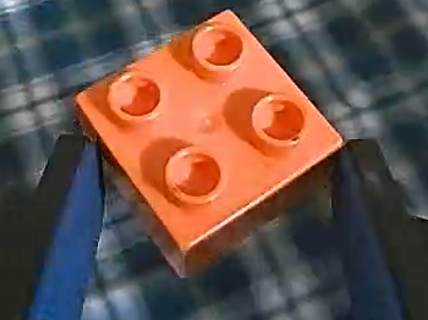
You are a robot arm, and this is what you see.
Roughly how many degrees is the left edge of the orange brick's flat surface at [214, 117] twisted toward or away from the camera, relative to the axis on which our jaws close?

toward by 1 deg

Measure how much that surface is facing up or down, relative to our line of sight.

up by 25 deg

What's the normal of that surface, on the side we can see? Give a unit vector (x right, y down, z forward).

x=0.04, y=-0.37, z=-0.93

